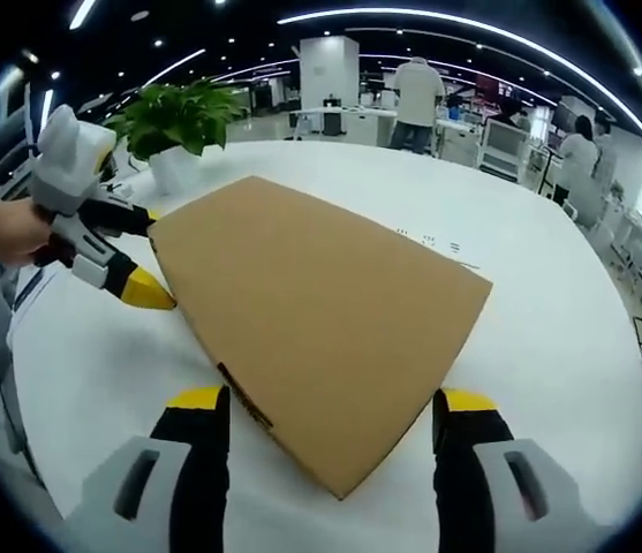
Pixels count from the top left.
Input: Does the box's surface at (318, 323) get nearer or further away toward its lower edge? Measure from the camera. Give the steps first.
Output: Normal (right, down, forward): x=-0.06, y=-0.72, z=-0.69
Result: Nearer.
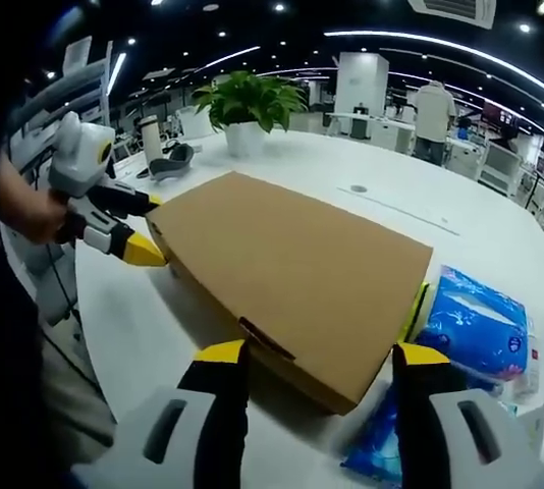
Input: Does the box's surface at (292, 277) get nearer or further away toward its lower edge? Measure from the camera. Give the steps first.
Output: Normal (right, down, forward): x=-0.09, y=-0.77, z=-0.63
Result: Nearer.
